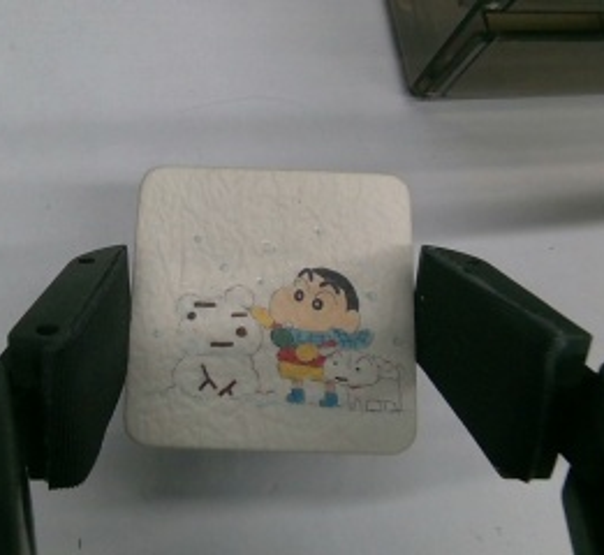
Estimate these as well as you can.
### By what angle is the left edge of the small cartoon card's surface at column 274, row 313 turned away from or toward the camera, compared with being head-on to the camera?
Toward by 5 degrees.

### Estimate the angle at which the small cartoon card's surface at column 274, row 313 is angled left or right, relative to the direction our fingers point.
Right by 1 degree.

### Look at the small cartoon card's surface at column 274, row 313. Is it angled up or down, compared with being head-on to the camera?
Up.

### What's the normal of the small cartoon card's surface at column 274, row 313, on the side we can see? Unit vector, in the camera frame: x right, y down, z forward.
[0.13, -0.22, -0.97]

